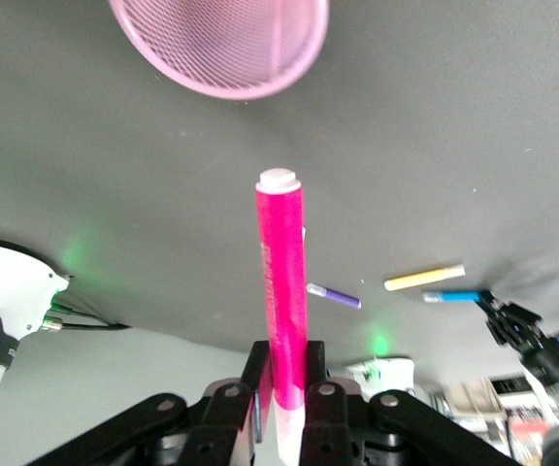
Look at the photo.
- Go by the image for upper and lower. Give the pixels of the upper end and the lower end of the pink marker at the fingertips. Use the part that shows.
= (x=278, y=168) and (x=292, y=465)
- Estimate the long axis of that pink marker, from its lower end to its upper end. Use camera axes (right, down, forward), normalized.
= [-0.05, -0.93, -0.36]
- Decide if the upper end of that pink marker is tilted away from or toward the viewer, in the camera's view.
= Toward.
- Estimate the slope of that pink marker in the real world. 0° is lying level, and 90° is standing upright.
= 38°.
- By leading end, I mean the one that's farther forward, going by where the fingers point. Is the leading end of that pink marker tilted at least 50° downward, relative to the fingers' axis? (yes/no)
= Yes.
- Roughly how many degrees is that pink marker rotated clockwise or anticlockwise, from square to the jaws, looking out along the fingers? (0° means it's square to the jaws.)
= 0°.
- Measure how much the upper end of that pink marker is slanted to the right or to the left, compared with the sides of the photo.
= 3° left.
